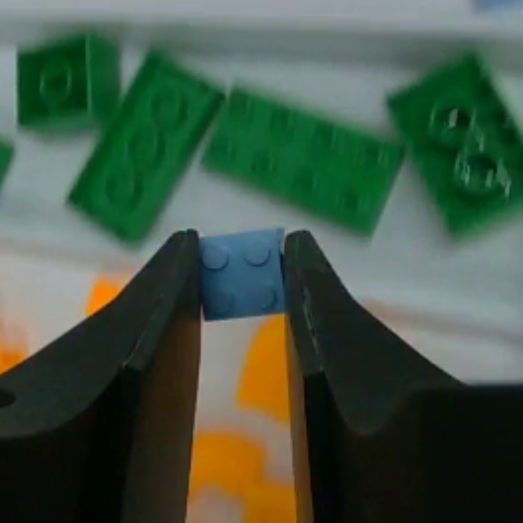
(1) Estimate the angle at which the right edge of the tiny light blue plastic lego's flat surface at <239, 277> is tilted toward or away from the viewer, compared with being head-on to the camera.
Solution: 3° toward.
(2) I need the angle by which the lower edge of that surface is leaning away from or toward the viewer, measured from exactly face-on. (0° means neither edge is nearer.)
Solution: 4° toward.
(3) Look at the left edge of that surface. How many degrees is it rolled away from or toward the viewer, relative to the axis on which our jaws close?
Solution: 0°.
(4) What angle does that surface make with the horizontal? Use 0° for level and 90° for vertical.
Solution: 19°.
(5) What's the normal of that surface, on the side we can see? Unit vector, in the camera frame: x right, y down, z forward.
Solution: x=-0.03, y=-0.08, z=-1.00
